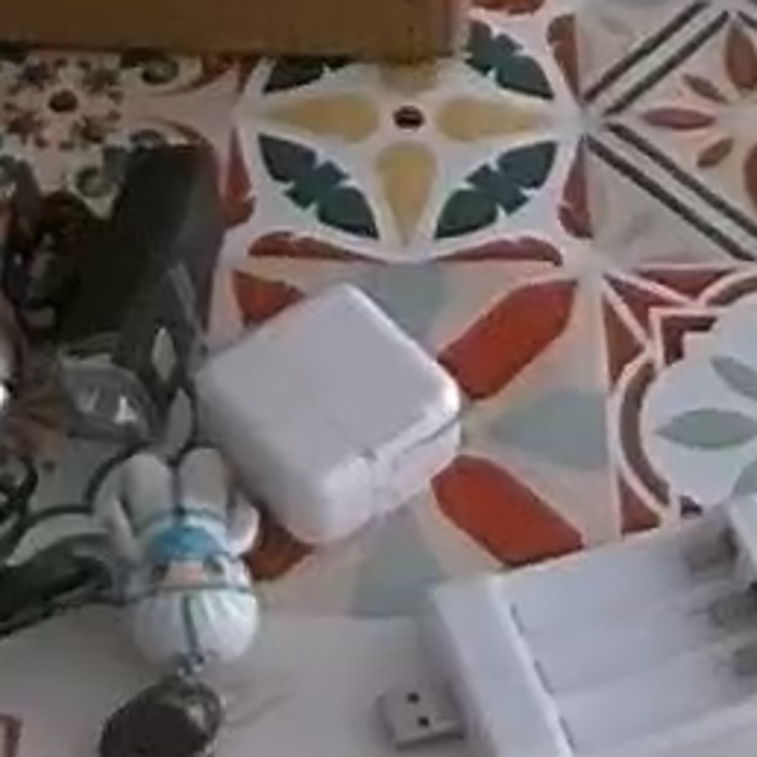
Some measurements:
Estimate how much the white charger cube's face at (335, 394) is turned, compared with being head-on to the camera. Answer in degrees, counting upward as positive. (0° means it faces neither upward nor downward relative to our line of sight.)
32
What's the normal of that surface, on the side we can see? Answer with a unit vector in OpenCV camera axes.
[-0.01, -0.54, -0.84]
